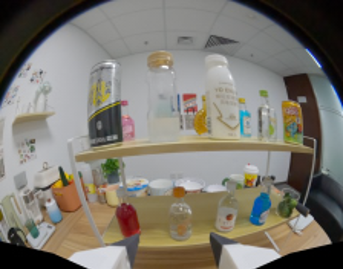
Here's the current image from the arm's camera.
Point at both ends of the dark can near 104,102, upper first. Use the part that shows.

105,61 and 108,145

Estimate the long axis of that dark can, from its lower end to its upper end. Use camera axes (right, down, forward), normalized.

(-0.08, -1.00, -0.05)

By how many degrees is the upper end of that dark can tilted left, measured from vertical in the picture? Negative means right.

2

